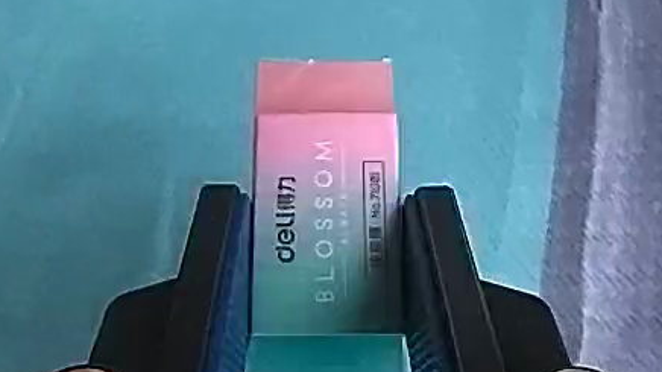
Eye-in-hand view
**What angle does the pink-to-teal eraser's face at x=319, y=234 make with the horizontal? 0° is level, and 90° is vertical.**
20°

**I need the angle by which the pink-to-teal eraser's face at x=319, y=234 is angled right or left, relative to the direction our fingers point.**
right by 1°

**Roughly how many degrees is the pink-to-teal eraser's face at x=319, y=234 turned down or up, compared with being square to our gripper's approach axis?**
up by 42°

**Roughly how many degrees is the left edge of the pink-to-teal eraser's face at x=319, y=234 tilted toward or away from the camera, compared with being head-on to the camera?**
0°

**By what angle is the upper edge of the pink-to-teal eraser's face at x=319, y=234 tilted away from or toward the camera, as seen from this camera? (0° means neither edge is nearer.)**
away by 12°

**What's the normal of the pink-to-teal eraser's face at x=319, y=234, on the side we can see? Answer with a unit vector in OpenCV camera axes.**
(0.02, -0.25, -0.97)

